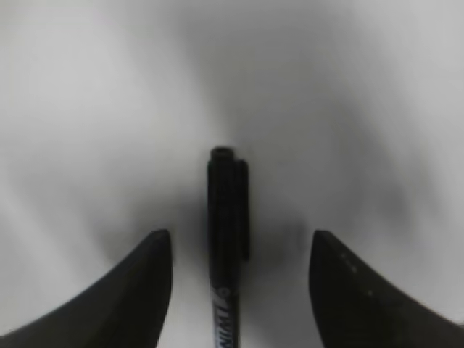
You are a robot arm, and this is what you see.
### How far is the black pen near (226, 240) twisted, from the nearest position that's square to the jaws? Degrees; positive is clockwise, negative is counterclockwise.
1

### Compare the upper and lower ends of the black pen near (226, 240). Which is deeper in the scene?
the lower end

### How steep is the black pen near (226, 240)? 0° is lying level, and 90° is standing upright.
1 deg

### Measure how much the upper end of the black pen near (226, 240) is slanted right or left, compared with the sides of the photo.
right by 1 deg

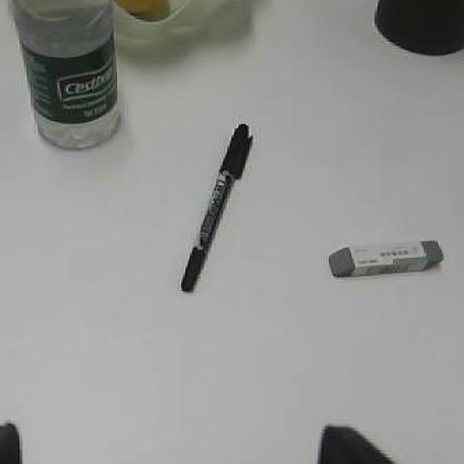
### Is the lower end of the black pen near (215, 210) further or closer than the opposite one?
closer

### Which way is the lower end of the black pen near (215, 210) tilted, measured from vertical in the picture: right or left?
left

